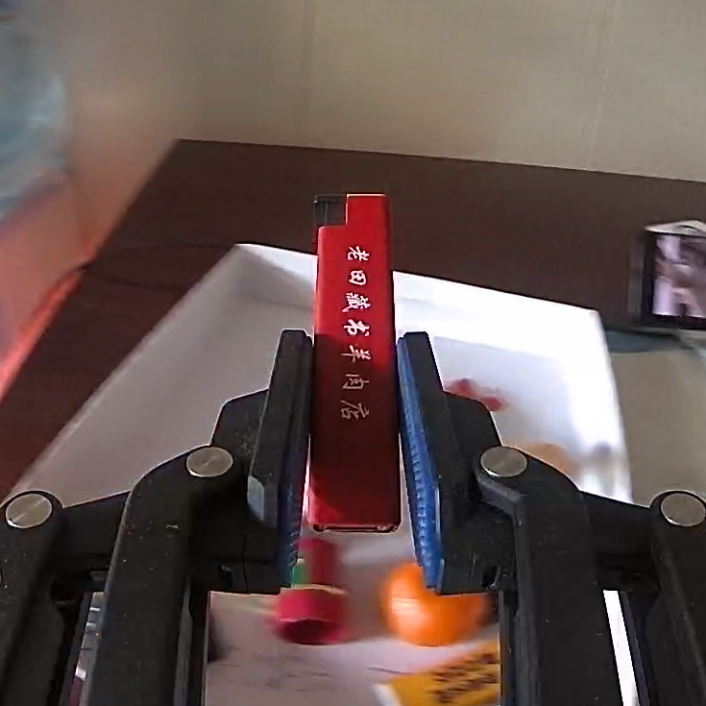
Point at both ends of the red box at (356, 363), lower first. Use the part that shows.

(356, 530) and (355, 195)

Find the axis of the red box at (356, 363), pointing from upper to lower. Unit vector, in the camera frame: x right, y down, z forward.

[0.00, 0.88, -0.47]

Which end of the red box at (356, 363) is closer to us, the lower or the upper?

Lower.

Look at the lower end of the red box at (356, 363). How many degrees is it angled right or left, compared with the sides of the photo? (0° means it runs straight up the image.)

0 degrees.

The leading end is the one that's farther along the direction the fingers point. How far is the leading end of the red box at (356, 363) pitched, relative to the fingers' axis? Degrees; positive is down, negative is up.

-33

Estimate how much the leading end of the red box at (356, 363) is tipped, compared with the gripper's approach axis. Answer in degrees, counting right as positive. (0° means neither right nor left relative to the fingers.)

0

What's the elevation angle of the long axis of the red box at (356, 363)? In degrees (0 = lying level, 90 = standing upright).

23 degrees.

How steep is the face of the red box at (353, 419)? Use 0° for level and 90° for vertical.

26 degrees.

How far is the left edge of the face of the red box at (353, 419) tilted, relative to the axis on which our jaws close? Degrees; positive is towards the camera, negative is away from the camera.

-3

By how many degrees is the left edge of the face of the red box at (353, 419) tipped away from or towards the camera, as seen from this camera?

2 degrees away.

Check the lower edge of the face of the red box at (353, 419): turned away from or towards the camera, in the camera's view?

Towards.

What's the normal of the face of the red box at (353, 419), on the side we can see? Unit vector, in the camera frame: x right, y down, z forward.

[-0.04, -0.45, -0.89]

